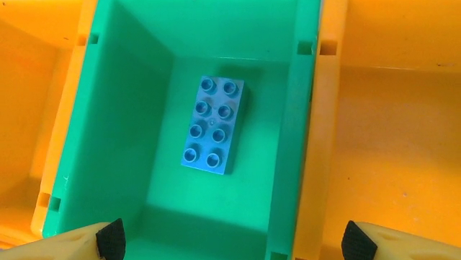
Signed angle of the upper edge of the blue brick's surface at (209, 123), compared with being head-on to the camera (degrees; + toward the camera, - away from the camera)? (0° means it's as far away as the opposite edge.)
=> -8
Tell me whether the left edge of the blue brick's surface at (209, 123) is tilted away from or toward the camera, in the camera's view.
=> away
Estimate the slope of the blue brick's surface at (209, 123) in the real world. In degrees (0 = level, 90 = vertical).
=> 4°
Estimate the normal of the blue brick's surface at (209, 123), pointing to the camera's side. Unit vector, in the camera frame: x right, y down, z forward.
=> (-0.23, -0.11, -0.97)
